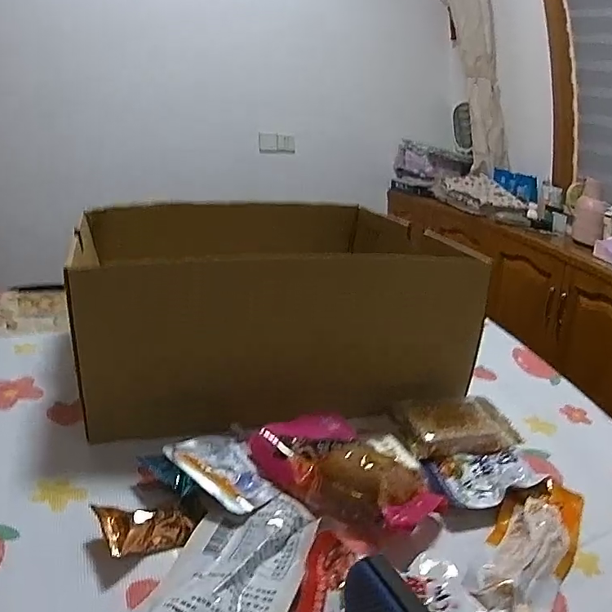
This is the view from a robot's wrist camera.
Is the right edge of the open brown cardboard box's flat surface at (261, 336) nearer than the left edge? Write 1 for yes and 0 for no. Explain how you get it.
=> Normal (right, down, forward): [0.36, 0.36, -0.86]
Result: 0
